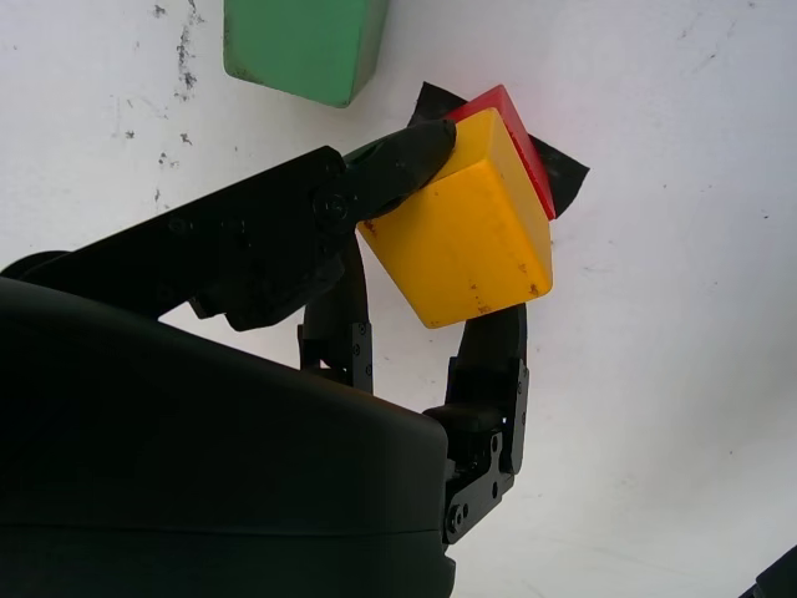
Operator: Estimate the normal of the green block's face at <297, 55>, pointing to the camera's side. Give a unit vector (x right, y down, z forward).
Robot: x=-0.05, y=0.53, z=-0.85
